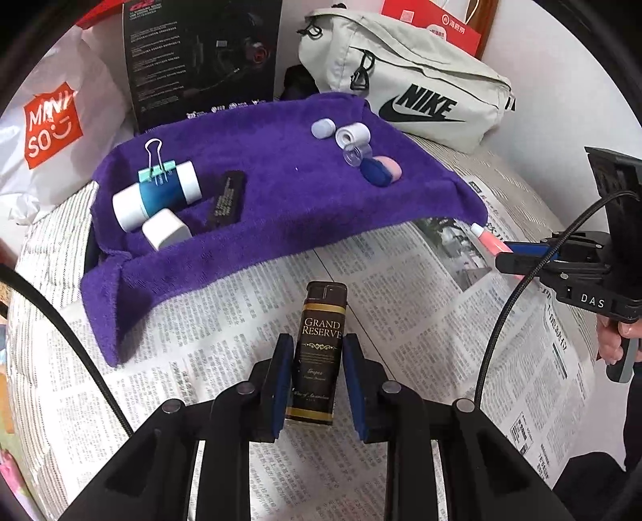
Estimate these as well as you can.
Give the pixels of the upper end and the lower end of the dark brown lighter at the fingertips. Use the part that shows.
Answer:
(327, 281) and (307, 423)
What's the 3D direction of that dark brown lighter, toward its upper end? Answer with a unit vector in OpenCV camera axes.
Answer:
(0.12, -0.78, 0.62)
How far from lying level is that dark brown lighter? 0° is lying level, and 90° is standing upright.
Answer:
2°
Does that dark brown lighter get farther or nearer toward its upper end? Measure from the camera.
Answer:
farther
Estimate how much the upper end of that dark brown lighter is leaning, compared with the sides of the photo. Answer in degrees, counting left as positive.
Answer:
-8
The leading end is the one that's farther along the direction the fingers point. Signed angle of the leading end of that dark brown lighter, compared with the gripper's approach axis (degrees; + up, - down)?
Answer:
40
